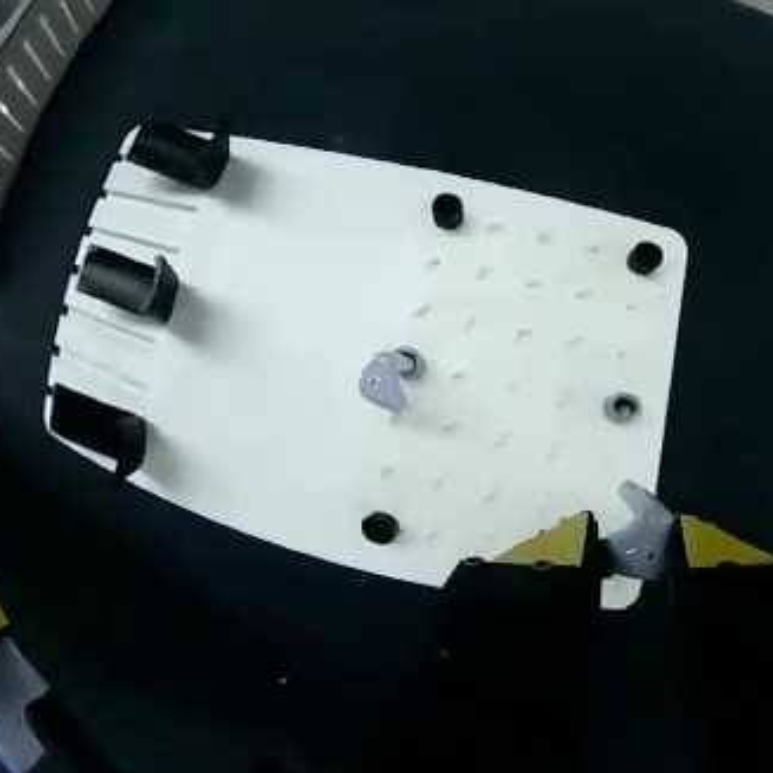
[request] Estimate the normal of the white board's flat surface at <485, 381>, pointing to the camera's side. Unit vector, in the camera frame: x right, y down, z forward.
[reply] (-0.20, -0.08, -0.98)
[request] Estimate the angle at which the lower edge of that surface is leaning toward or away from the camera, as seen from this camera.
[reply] Toward by 5°
